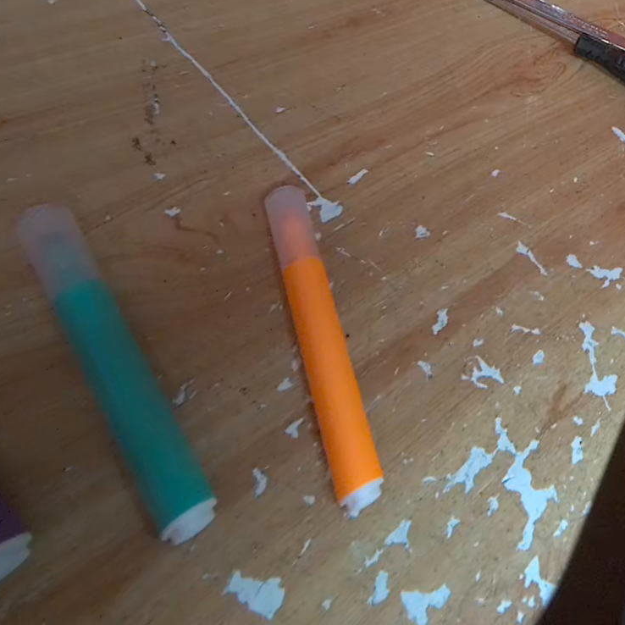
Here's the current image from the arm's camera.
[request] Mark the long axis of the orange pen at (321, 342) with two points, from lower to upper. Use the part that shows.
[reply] (364, 510) and (281, 187)
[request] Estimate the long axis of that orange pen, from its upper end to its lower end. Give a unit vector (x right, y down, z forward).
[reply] (0.29, 0.90, -0.32)
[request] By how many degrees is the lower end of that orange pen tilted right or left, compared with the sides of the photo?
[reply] 14 degrees right
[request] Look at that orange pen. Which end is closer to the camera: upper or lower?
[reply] Lower
